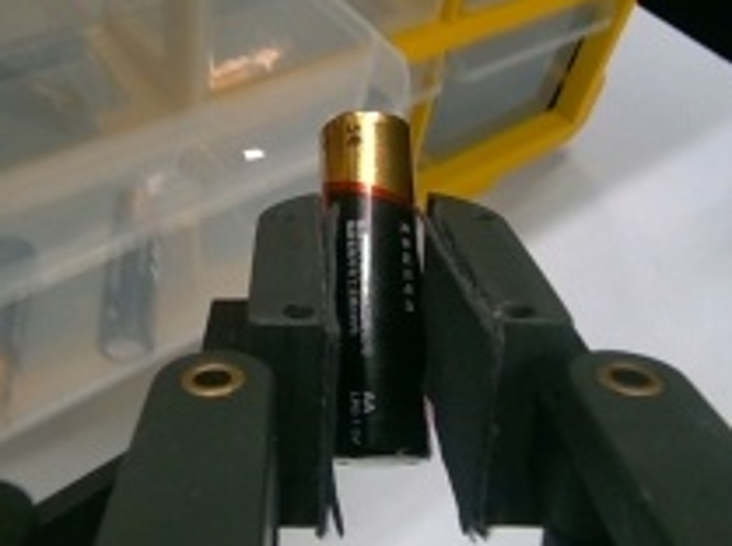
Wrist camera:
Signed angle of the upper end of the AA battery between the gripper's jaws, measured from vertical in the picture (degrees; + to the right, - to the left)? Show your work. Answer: Ends: upper <364, 112>; lower <389, 458>
Result: -4
